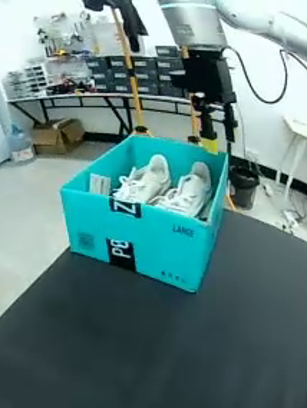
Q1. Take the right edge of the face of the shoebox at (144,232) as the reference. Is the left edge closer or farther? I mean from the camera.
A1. Farther

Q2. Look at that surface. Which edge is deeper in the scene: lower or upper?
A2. Lower

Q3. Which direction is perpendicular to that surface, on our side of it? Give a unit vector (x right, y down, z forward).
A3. [-0.32, 0.45, -0.83]

